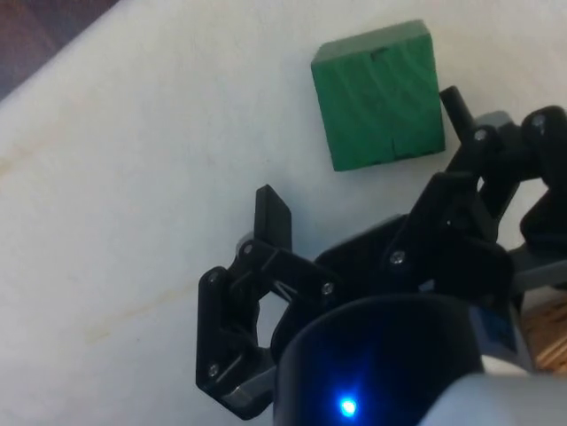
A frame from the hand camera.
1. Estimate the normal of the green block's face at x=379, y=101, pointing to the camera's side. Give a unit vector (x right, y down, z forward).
[-0.19, 0.47, -0.86]
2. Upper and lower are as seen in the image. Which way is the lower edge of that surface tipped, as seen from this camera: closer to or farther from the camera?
farther
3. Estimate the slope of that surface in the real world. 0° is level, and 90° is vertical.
3 deg
